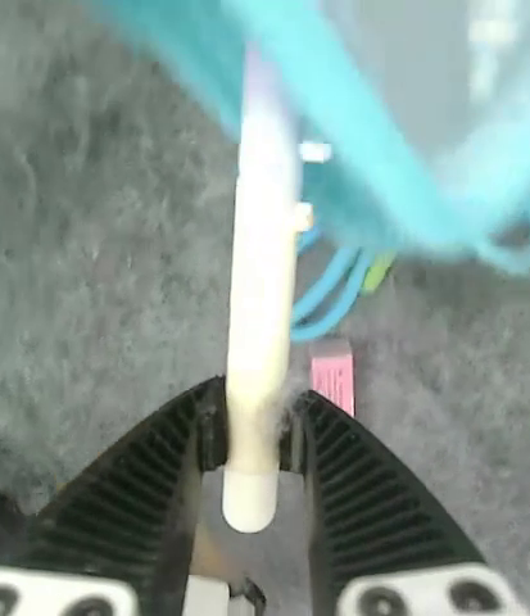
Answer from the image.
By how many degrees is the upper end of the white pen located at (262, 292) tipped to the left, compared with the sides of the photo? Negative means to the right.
-3
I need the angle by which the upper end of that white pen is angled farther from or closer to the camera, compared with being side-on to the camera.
17° closer.
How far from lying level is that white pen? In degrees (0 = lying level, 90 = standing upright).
7°.
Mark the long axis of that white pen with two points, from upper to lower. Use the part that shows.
(275, 48) and (248, 532)
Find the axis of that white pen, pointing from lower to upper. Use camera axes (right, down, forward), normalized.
[0.06, -0.96, -0.28]
